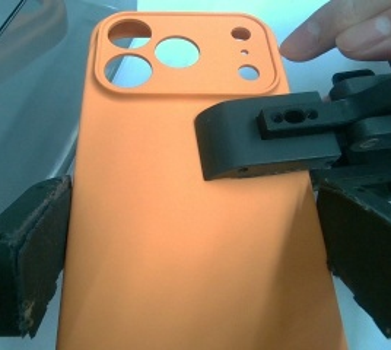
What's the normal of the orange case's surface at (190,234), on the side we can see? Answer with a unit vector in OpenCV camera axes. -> (0.10, -0.31, -0.95)
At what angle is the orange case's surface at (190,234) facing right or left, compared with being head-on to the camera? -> 5 degrees right
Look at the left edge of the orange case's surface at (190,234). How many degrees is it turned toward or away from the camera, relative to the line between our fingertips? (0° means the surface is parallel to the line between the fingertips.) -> 1 degree toward the camera
